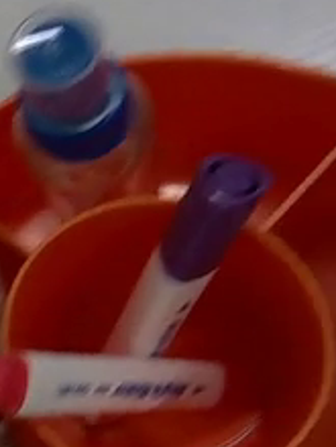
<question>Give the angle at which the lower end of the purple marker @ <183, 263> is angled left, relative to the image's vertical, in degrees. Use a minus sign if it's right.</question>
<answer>30</answer>
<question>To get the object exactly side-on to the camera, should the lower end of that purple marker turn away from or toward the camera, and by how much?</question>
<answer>Turn it 53 degrees toward the camera.</answer>
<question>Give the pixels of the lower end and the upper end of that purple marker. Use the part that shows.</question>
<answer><126, 362> and <243, 157></answer>
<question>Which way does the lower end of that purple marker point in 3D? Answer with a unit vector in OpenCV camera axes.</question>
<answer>[-0.26, 0.59, 0.77]</answer>
